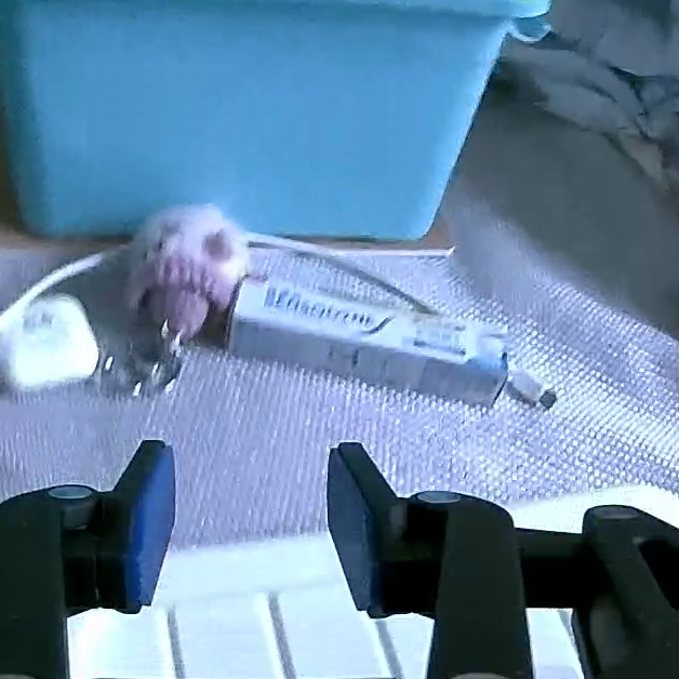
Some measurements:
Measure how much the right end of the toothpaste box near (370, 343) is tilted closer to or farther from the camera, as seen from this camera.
farther by 6°
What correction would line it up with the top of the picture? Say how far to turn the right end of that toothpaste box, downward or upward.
turn it up by 13°
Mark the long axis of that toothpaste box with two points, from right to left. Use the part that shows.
(508, 373) and (231, 312)
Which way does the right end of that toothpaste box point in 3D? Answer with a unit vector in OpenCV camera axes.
x=0.97, y=0.22, z=0.06
